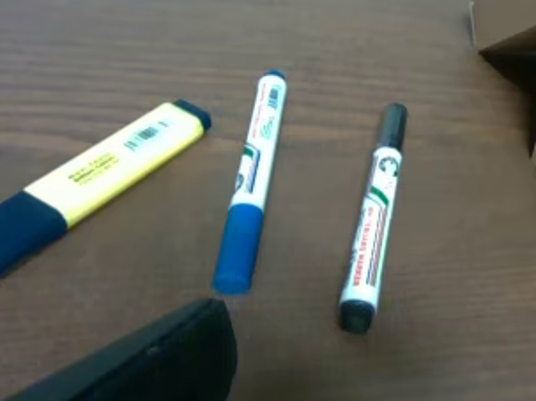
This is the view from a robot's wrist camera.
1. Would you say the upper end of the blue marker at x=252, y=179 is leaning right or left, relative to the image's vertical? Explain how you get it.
Ends: upper x=276, y=71; lower x=228, y=294
Result: right
